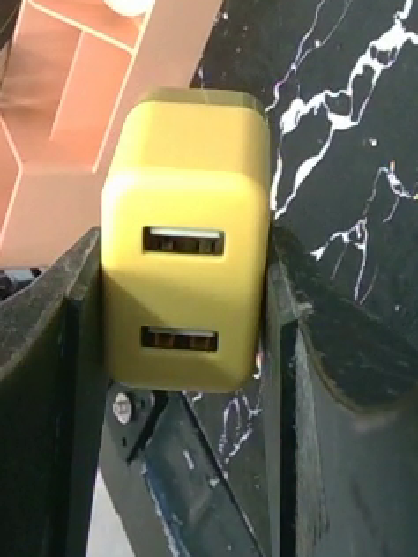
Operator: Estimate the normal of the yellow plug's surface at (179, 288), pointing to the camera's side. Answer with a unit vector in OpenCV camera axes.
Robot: x=-0.06, y=0.49, z=-0.87
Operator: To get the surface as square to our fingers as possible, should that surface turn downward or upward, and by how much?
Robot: Turn it 30 deg down
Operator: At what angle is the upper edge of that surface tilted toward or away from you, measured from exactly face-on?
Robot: 30 deg toward
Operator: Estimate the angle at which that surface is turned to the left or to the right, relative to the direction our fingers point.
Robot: 4 deg left
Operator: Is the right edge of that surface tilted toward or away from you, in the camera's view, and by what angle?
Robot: 7 deg toward
